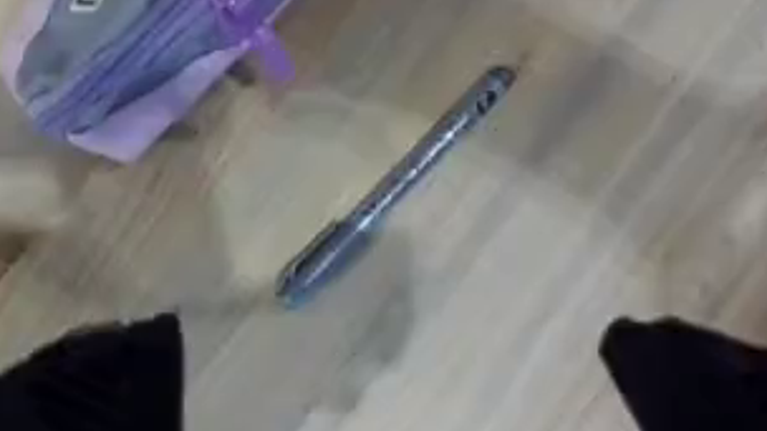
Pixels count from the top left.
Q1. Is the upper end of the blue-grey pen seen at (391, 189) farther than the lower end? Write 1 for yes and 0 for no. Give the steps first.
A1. Ends: upper (508, 67); lower (283, 303)
Axis, lower to upper (right, down, forward): x=0.66, y=-0.71, z=0.26
Result: 1

